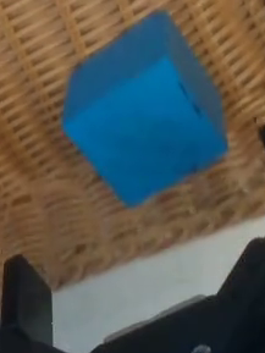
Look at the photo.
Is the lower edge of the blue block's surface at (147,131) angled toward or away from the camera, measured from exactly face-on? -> Away.
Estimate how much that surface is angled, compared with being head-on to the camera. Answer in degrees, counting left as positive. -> 1
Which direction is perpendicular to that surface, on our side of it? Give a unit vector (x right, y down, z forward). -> (-0.03, 0.62, -0.78)
